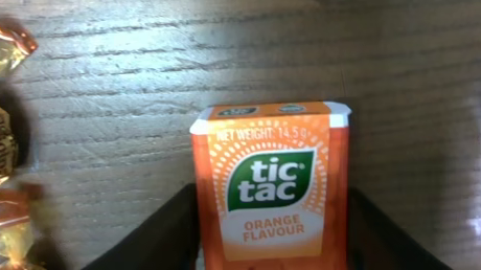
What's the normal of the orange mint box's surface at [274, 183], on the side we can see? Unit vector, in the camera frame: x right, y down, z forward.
x=-0.05, y=0.30, z=-0.95
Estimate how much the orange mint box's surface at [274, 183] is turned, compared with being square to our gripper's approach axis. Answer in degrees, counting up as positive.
18
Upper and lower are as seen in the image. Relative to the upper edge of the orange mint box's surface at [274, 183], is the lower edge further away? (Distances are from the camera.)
yes
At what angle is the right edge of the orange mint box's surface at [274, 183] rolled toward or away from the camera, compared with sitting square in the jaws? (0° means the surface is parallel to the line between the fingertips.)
5° away
